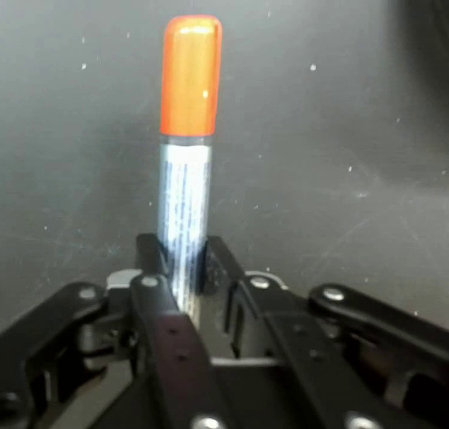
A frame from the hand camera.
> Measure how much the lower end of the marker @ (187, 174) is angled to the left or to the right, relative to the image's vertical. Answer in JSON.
{"direction": "left", "degrees": 2}
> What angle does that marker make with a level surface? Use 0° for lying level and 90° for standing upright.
2 degrees
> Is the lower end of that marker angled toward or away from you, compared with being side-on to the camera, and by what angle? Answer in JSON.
{"direction": "away", "degrees": 15}
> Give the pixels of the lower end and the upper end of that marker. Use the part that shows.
(180, 323) and (194, 15)
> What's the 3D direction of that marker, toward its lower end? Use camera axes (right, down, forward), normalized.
x=-0.07, y=0.95, z=0.31
